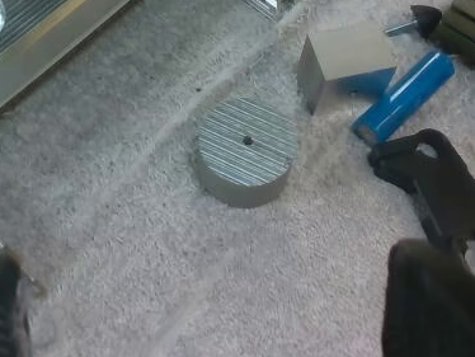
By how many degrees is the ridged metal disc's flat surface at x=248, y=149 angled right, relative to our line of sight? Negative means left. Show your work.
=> Normal (right, down, forward): (0.08, -0.38, -0.92)
Result: 6
